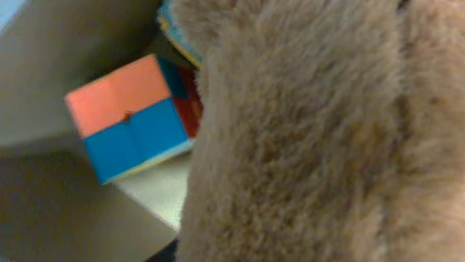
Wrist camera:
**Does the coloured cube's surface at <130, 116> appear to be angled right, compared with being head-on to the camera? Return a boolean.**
false

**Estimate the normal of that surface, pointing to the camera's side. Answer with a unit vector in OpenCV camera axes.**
x=-0.17, y=0.05, z=-0.98

